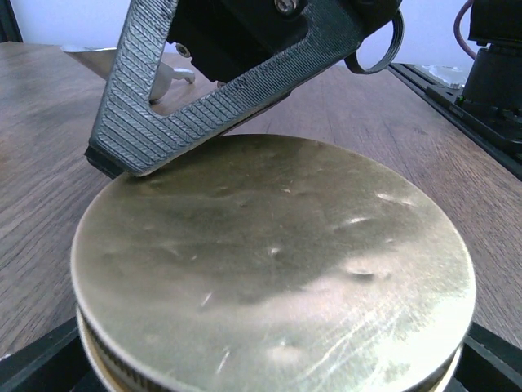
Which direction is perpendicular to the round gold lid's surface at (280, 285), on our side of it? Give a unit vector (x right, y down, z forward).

[0.04, -0.80, -0.60]

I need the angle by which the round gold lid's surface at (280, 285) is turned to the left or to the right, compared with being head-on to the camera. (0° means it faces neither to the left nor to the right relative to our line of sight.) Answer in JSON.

{"direction": "right", "degrees": 6}

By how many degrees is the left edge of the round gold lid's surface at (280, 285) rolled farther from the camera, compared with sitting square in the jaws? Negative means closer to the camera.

-3

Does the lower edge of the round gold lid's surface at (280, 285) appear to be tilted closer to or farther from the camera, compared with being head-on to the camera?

closer

